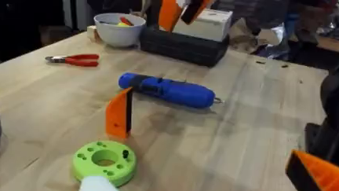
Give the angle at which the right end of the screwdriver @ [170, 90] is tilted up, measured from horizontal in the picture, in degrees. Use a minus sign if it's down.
-14

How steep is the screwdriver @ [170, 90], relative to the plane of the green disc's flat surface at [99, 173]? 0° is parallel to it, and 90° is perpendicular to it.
1°

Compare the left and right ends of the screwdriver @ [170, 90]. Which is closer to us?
Right

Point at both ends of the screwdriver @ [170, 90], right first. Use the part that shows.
[221, 103] and [119, 77]

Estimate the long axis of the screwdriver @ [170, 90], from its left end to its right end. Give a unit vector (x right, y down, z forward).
[0.93, 0.24, -0.27]

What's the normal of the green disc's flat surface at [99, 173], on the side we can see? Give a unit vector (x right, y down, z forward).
[0.11, -0.89, -0.45]

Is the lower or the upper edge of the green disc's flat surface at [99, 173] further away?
Upper

